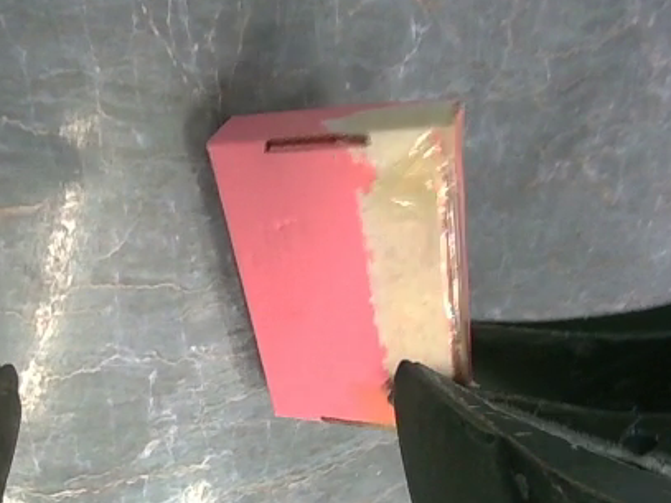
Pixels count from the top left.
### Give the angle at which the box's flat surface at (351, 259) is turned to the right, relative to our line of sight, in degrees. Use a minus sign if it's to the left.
-18

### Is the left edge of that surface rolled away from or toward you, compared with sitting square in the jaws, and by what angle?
25° away from me.

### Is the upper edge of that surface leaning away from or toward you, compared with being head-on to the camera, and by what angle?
33° toward me.

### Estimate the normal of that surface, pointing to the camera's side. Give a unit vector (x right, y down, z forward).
[-0.28, 0.52, -0.81]

